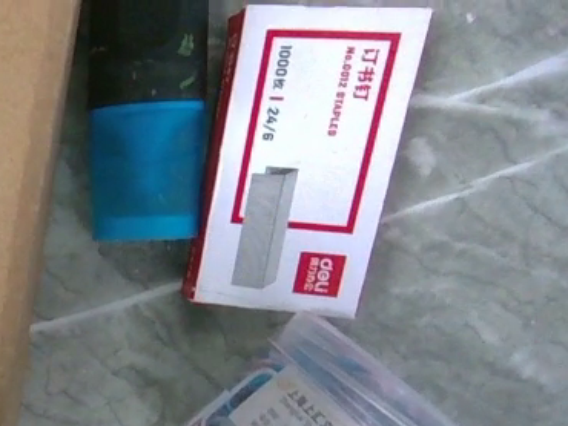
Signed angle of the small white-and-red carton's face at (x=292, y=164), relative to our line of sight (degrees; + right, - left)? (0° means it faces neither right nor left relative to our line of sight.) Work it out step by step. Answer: Normal (right, down, forward): [0.24, 0.04, -0.97]
Result: 14
